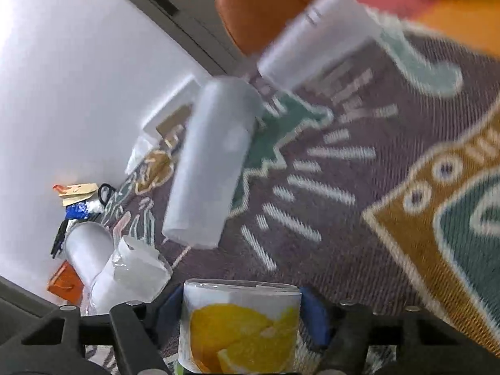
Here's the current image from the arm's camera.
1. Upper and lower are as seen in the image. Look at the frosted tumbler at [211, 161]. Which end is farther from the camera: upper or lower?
the upper end
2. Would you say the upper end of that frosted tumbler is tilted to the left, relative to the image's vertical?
no
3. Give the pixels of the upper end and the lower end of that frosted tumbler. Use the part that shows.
[237, 77] and [187, 245]
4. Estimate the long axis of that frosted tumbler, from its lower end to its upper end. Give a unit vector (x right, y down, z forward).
(0.21, -0.89, 0.40)
